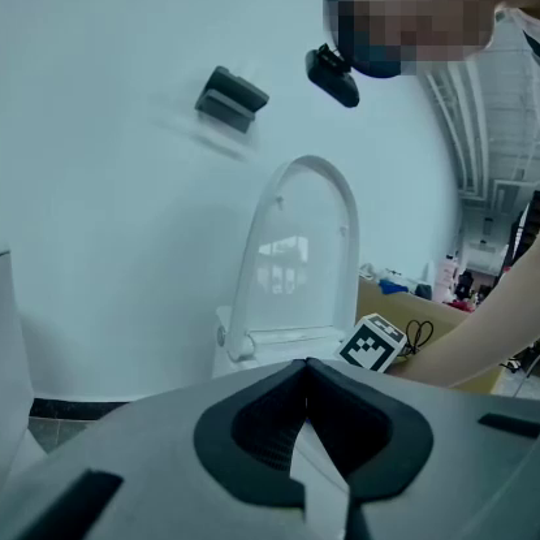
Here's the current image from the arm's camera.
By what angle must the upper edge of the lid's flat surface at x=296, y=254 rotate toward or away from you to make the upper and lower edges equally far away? Turn it away from me by 2 degrees
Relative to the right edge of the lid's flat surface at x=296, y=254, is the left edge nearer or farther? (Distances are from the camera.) Nearer
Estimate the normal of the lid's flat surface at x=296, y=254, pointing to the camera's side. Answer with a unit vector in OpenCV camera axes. x=0.51, y=0.09, z=-0.85
